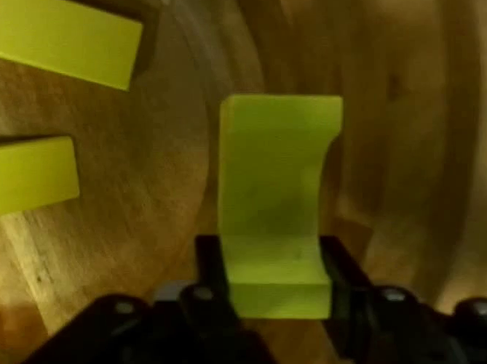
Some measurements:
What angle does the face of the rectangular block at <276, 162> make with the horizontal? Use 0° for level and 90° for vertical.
22°.
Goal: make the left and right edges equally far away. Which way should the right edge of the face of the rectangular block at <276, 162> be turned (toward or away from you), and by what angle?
Turn it toward me by 5°.
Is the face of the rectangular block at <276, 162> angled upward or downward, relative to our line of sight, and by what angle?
Down by 5°.
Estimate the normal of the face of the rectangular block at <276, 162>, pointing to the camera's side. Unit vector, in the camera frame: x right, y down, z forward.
[0.04, 0.13, -0.99]
